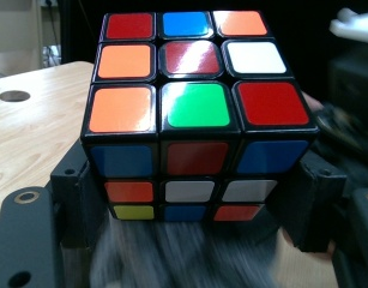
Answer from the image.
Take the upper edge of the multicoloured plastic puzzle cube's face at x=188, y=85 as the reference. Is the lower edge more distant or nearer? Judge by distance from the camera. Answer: Nearer
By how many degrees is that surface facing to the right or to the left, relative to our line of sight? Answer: 4 deg to the right
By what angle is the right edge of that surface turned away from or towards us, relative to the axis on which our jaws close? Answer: 2 deg towards us
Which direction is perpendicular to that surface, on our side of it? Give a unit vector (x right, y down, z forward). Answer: (0.05, -0.52, -0.85)
